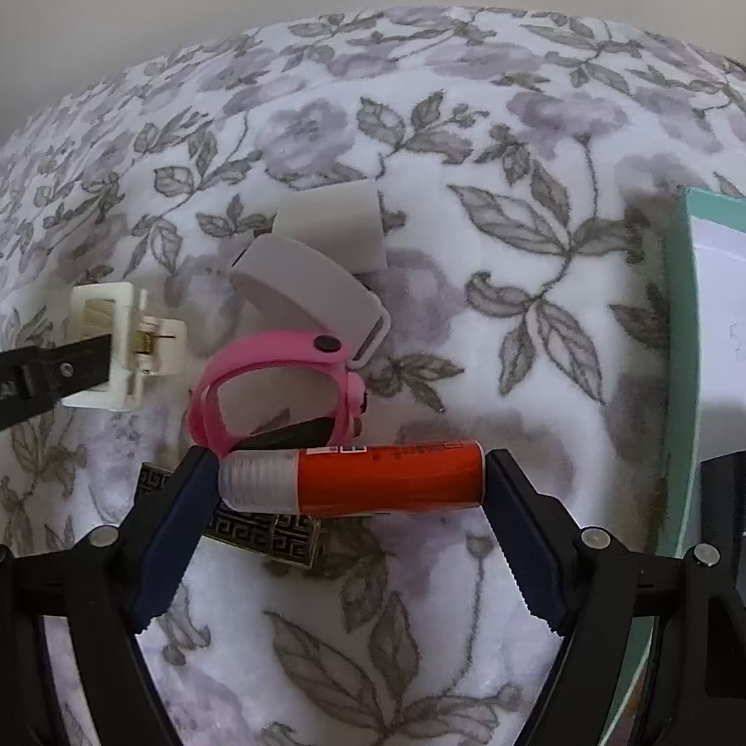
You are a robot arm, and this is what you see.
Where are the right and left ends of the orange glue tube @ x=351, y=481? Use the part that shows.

x=484, y=475 and x=219, y=478

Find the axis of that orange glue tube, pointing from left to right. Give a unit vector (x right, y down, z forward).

(1.00, -0.05, -0.07)

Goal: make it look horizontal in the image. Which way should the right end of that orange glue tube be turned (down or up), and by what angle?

Turn it 1° down.

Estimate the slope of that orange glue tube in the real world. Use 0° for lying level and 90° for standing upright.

8°.

